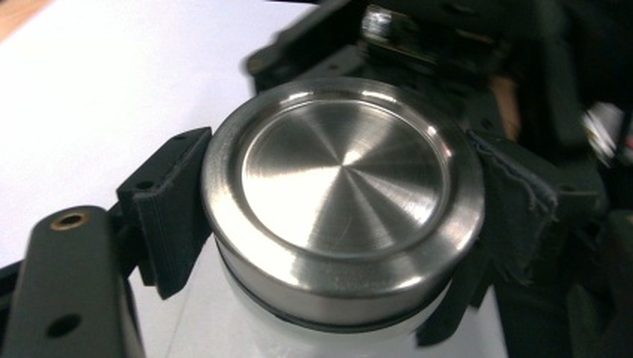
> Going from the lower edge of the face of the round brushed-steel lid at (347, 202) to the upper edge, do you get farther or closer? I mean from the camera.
farther
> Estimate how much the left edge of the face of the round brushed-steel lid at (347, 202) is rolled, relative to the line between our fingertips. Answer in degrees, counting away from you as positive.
0
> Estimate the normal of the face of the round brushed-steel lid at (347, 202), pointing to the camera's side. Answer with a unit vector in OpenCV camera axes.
[0.01, -0.54, -0.84]
